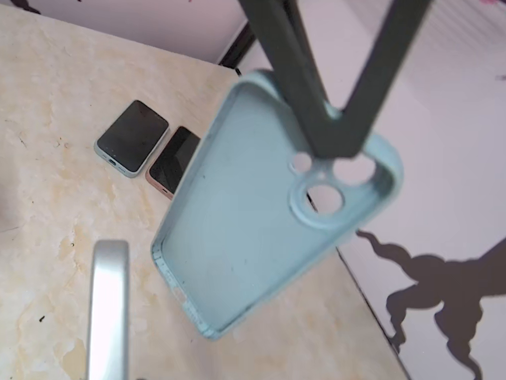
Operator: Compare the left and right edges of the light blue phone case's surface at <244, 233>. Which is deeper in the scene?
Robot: Left
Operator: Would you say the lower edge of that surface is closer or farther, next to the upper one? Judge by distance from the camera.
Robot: Farther
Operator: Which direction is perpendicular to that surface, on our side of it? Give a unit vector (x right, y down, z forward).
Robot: (-0.56, 0.24, -0.79)
